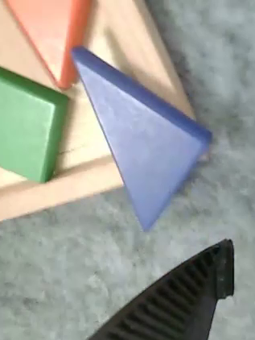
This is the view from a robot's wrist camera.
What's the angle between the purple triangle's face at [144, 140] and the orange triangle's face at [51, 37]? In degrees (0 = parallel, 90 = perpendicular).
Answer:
10°
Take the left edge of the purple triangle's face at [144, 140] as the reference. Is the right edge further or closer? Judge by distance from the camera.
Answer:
closer
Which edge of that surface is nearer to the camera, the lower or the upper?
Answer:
upper
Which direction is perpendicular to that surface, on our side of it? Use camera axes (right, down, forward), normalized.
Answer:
(-0.48, 0.44, -0.76)
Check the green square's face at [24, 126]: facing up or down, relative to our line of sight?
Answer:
down
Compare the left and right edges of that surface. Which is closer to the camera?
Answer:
right
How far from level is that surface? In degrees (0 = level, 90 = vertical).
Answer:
1°
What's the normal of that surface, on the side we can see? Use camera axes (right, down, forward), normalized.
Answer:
(-0.35, 0.46, -0.82)
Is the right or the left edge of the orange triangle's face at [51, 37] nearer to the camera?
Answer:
right
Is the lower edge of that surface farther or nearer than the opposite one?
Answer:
farther
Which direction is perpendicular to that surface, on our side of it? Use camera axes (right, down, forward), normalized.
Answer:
(-0.32, 0.47, -0.82)
